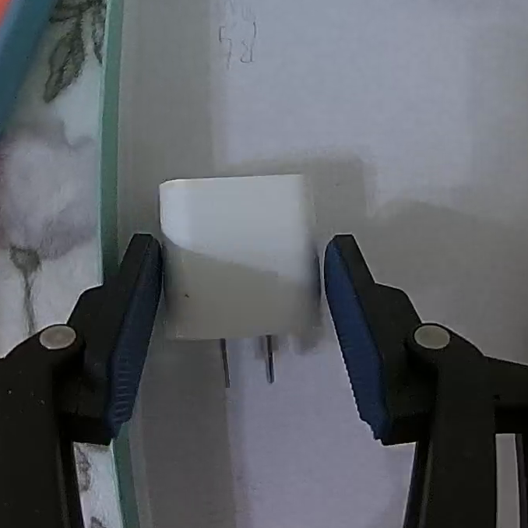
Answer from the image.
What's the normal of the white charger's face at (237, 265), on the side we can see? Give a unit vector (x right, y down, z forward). [0.15, 0.01, -0.99]
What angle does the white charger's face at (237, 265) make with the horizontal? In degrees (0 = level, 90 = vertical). 3 deg
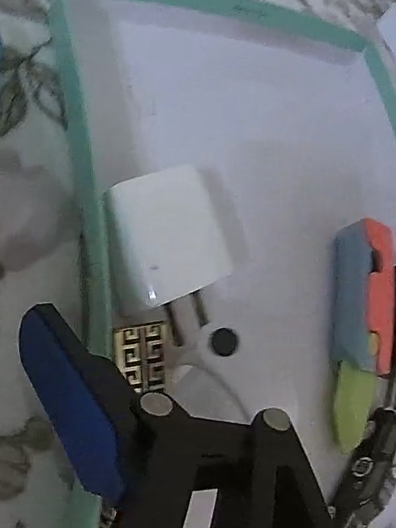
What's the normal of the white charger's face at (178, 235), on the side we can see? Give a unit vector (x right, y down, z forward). [0.53, -0.23, -0.82]
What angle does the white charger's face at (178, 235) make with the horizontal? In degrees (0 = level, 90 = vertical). 1 deg
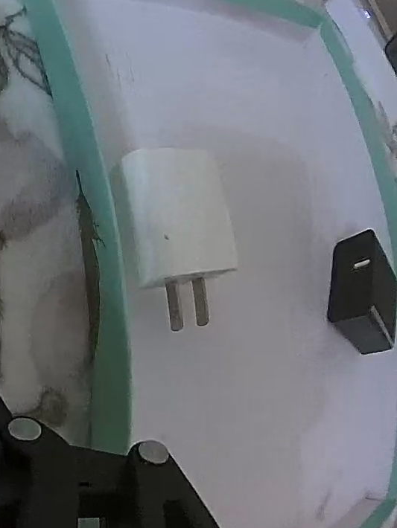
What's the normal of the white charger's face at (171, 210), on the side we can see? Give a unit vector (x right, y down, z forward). [0.60, -0.21, -0.77]
